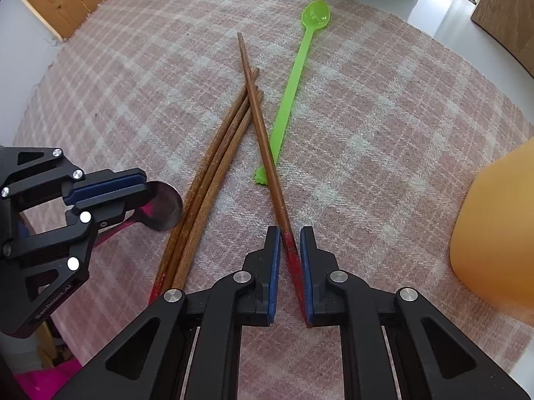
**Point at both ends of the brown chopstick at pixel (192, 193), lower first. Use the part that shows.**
(152, 304) and (246, 87)

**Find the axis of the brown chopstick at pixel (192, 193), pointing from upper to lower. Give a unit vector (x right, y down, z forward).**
(-0.40, 0.92, -0.05)

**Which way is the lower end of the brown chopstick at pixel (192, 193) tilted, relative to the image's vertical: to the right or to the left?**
left

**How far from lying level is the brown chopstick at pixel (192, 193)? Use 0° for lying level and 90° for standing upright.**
1°

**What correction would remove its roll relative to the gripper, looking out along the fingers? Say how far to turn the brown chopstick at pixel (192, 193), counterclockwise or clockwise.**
turn it CCW by 25°

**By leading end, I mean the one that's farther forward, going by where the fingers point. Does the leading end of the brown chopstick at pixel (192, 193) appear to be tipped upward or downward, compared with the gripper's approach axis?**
up

